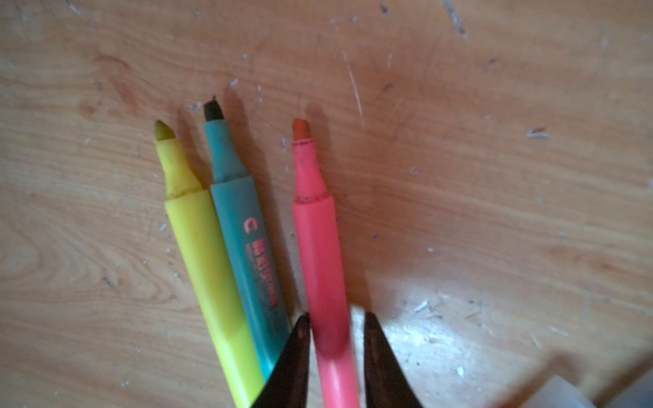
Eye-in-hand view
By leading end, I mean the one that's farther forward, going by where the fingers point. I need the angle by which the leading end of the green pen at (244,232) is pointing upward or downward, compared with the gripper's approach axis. 73° upward.
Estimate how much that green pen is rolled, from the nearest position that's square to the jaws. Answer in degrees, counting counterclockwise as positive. 13
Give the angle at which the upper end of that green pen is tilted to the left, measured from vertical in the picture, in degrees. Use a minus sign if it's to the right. 15
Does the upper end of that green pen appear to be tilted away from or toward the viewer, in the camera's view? Toward the viewer.
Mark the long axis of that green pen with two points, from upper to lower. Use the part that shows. (208,98) and (282,371)
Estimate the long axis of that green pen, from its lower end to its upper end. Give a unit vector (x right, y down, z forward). (-0.21, -0.96, -0.19)
